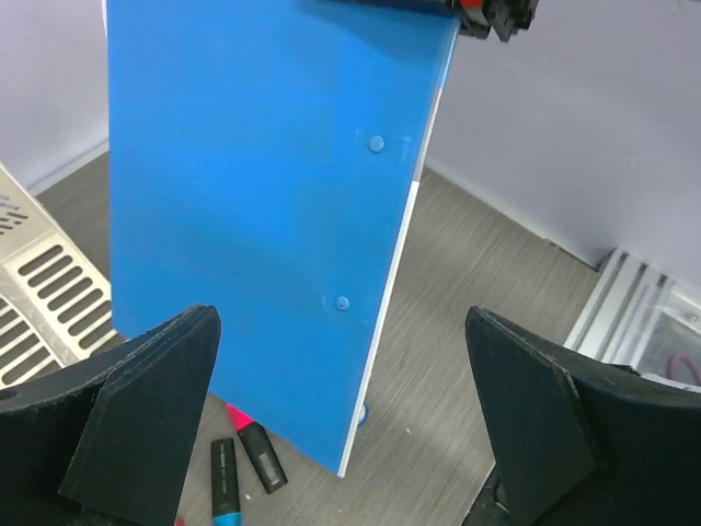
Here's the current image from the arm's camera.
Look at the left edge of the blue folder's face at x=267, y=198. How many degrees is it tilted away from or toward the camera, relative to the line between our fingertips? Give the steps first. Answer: Normal (right, down, forward): [-0.47, 0.20, -0.86]
Line between the fingertips: [1.00, 0.00, 0.01]
Result: Away from the camera by 29°
